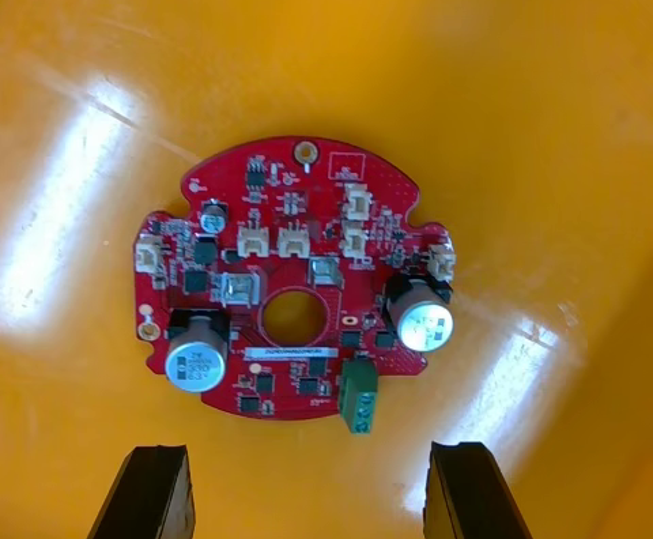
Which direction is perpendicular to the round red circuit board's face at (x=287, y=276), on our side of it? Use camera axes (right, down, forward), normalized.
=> (0.15, 0.38, -0.91)
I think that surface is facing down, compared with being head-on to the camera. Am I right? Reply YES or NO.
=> YES
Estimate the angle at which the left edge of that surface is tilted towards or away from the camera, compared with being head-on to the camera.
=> towards the camera by 5°
